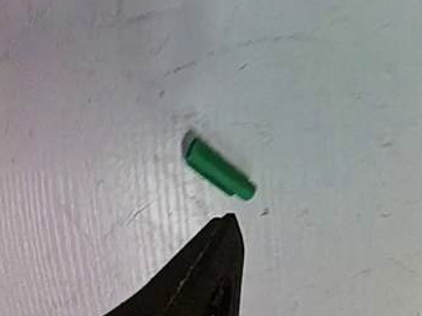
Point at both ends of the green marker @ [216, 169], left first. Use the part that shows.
[181, 140] and [252, 196]
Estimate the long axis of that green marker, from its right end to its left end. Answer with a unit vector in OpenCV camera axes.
[-0.73, -0.59, -0.35]
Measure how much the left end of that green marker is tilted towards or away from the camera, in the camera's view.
towards by 22°
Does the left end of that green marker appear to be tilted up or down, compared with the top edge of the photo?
up
